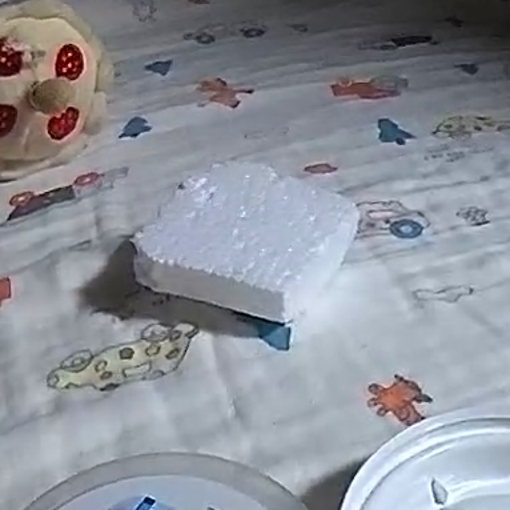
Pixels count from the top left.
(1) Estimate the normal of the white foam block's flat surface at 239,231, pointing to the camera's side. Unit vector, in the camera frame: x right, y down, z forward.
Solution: (0.01, -0.75, -0.66)
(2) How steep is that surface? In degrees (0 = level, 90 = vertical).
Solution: 10°.
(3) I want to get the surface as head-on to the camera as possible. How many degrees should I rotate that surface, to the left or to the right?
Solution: 0°.
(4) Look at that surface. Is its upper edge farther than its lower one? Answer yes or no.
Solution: Yes.
